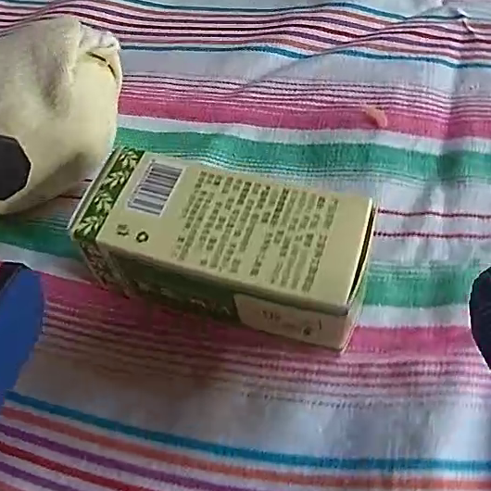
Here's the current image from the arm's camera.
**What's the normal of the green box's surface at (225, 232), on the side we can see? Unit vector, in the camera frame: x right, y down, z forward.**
(-0.11, -0.50, -0.86)

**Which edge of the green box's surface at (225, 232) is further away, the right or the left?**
The left edge.

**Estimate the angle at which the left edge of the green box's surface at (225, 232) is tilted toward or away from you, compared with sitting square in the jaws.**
6° away from me.

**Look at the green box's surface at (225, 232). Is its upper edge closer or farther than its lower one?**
Farther.

